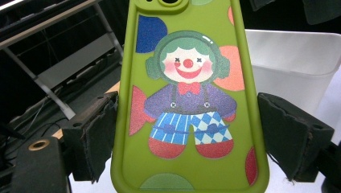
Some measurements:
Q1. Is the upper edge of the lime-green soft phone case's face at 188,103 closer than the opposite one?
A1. No

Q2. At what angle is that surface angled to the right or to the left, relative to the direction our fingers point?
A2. Right by 1 degree

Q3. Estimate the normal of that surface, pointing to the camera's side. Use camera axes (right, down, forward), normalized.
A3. (0.02, -0.33, -0.94)

